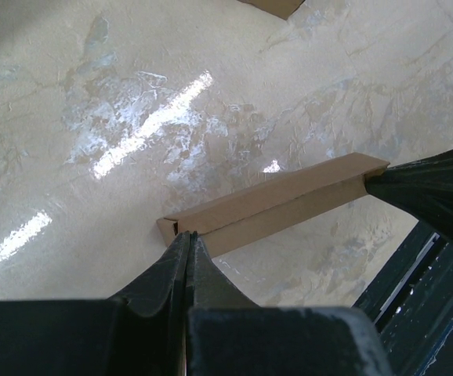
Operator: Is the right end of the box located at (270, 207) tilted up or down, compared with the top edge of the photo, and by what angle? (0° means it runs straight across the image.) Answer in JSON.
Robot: {"direction": "up", "degrees": 21}
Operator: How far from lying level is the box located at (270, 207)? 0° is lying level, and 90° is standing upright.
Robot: 0°.
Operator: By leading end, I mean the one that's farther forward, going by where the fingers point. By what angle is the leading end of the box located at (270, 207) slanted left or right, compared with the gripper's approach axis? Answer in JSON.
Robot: {"direction": "right", "degrees": 66}
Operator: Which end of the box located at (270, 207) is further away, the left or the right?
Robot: Right.
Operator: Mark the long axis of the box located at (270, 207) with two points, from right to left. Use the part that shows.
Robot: (388, 162) and (165, 247)
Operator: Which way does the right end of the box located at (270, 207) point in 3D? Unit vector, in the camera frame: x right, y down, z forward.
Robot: [0.90, -0.31, 0.32]
